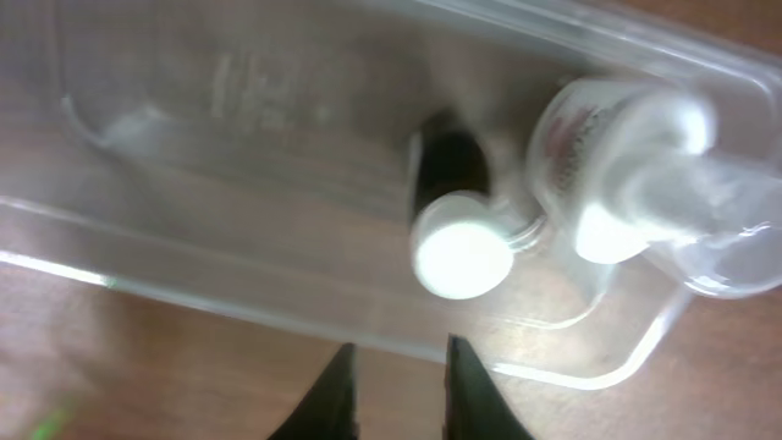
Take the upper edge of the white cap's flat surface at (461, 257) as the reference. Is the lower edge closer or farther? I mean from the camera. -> farther
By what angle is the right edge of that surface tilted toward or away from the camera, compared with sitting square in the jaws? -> away by 2°
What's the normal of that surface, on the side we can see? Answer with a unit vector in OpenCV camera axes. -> x=0.04, y=0.35, z=-0.93
